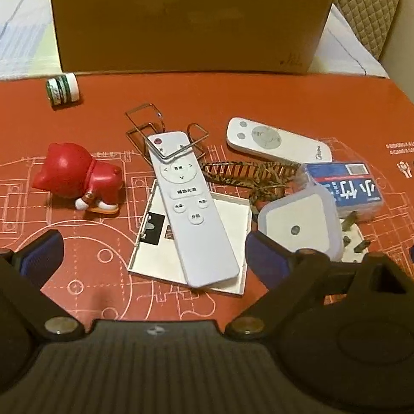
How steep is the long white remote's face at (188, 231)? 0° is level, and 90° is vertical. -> 3°
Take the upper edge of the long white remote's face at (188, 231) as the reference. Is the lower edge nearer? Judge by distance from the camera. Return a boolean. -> True
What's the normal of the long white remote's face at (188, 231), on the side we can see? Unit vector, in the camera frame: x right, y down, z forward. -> (0.15, -0.51, -0.85)
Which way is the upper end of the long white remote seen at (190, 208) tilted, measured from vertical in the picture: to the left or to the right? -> Left
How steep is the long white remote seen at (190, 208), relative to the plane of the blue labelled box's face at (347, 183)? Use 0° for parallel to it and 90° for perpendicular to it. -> 0°
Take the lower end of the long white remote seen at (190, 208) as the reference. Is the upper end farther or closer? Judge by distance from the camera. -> Farther
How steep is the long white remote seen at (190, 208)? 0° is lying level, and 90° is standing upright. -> 1°
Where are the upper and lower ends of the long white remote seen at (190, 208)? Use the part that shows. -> (166, 130) and (213, 287)
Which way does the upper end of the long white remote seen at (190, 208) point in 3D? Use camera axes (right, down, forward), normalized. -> (-0.29, -0.85, 0.45)
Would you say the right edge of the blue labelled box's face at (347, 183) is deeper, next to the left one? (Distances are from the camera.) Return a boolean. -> True
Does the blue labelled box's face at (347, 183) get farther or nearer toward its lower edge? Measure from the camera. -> Nearer
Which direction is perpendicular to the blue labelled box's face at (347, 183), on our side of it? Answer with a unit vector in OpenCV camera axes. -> (0.18, -0.52, -0.84)
